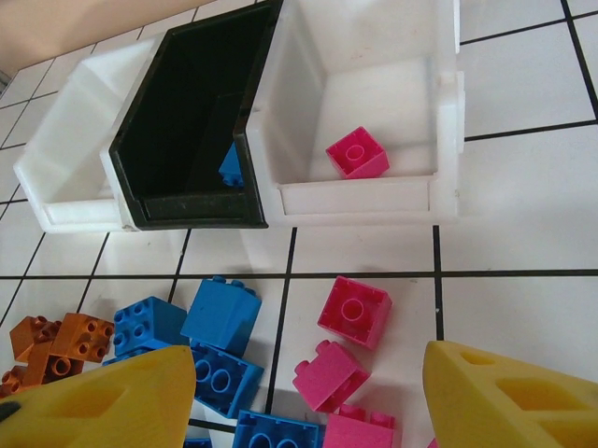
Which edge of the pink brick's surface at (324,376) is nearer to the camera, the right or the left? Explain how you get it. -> Normal (right, down, forward): (-0.37, -0.46, -0.81)
Result: Right.
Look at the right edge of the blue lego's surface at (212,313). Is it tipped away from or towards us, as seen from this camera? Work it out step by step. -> Normal (right, down, forward): (-0.36, -0.46, -0.81)
Result: Towards.
